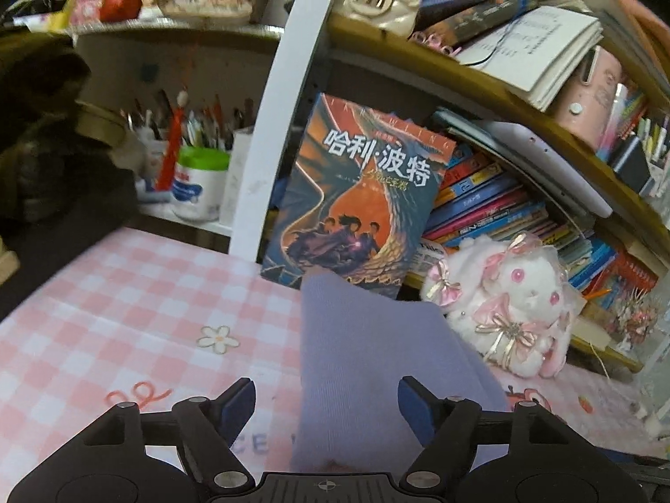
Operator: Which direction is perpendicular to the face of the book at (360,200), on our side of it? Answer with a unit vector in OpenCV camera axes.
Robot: x=-0.11, y=0.16, z=-0.98
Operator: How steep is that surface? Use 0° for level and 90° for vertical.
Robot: 77 degrees
